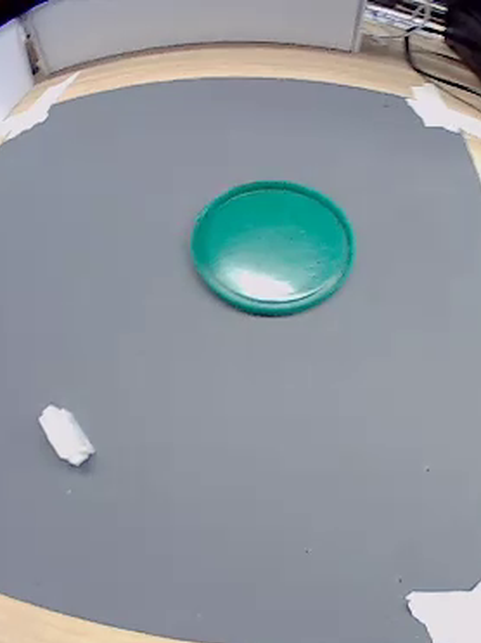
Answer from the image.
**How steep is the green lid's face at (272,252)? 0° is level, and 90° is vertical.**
0°

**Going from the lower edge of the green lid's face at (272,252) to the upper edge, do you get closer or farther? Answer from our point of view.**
farther

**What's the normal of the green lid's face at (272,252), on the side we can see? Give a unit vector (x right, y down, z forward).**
[-0.04, -0.39, -0.92]

